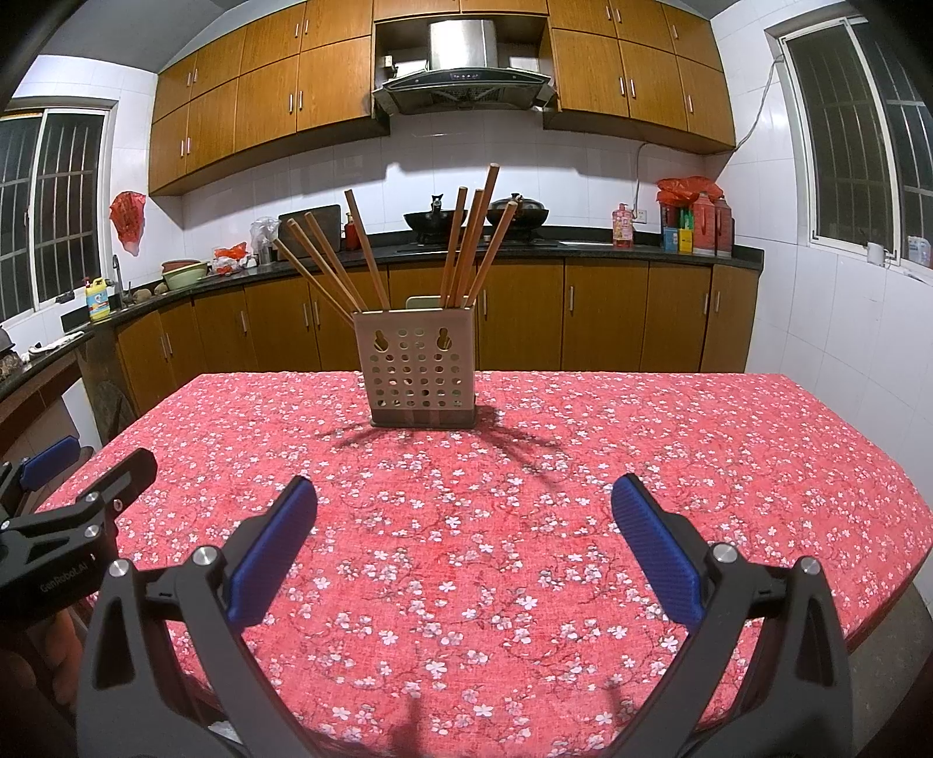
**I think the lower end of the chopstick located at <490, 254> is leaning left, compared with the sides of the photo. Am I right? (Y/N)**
Y

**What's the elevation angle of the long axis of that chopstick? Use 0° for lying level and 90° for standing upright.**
60°

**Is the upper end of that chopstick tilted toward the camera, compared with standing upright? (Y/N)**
Y

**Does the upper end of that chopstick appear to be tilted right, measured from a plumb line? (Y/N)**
Y

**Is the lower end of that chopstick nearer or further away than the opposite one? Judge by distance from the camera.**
further away

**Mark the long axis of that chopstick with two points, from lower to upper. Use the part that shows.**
<467, 307> and <514, 201>

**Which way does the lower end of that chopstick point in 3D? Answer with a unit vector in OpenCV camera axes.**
[-0.33, 0.66, 0.68]

